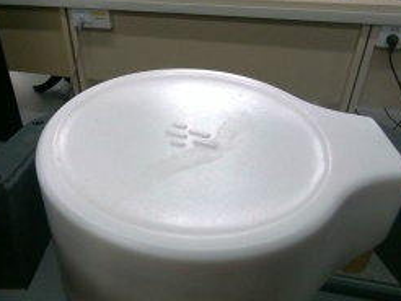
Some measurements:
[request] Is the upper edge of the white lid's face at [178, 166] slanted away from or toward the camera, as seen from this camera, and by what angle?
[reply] 45° away from the camera
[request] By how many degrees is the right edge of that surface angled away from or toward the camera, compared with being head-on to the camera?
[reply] 1° away from the camera
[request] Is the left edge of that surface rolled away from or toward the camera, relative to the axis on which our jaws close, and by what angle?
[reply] 0°
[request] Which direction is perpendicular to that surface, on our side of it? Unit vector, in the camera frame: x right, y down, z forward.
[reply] x=0.06, y=-0.74, z=-0.67
